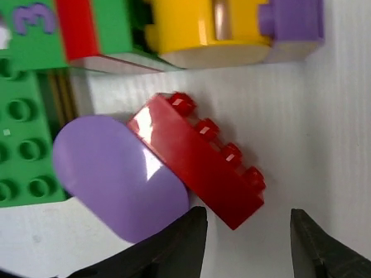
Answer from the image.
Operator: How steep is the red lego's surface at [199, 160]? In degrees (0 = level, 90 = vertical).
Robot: 3 degrees.
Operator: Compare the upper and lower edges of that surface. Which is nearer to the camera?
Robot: Upper.
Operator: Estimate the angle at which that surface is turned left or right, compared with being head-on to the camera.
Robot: 5 degrees left.
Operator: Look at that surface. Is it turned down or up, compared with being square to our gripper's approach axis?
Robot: Up.
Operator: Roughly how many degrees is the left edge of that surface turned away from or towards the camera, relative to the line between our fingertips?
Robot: 6 degrees towards.
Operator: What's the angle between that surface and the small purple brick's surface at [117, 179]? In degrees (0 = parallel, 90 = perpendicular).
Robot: 4 degrees.
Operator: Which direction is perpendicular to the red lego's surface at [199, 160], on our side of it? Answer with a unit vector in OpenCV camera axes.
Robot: (-0.12, 0.14, -0.98)
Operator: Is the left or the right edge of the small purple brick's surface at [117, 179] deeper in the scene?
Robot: Left.
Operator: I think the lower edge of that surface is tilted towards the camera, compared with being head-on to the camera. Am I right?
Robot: No.
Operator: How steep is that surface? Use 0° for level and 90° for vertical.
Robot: 3 degrees.
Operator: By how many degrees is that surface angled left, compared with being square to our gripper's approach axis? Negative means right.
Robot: -2
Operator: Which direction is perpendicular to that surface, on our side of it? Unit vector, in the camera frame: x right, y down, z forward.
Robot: (-0.19, 0.14, -0.97)
